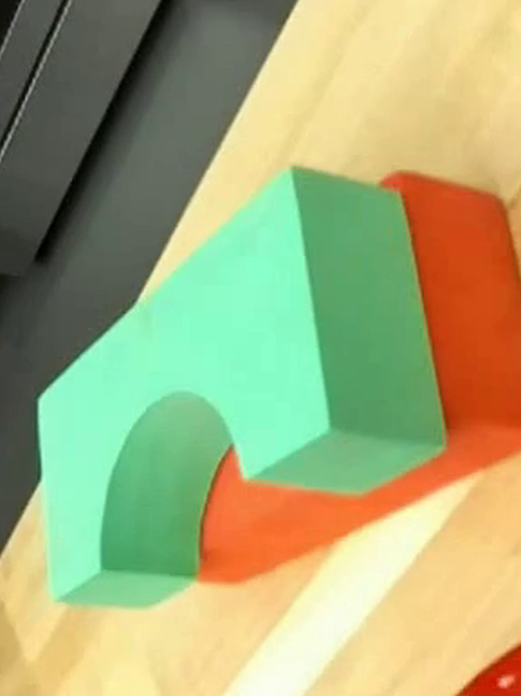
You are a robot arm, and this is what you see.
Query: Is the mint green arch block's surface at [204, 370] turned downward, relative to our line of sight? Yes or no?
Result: No
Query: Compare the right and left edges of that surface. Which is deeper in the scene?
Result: Left
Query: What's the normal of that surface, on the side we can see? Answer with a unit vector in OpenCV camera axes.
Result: x=-0.82, y=-0.16, z=-0.54
